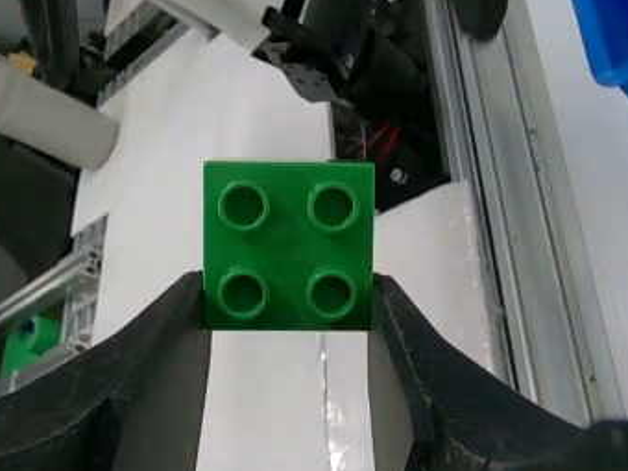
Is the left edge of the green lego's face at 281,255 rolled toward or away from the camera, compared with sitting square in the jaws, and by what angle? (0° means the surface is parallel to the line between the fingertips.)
1 degree toward.
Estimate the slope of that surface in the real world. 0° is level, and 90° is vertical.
54 degrees.
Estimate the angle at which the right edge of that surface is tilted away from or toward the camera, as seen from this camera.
2 degrees toward.
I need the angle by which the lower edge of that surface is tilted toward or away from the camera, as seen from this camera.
8 degrees away.
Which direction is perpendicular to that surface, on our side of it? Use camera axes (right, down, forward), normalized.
[0.00, 0.10, -0.99]
